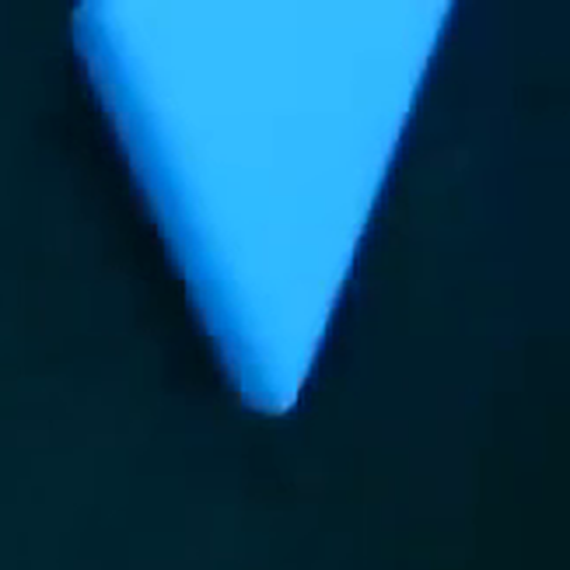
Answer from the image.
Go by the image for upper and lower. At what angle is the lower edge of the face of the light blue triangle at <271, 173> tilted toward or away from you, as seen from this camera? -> 2 degrees away from me
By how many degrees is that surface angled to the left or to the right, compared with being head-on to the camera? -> 28 degrees to the right
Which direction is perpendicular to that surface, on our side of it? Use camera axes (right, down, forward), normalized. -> (0.48, 0.08, -0.87)
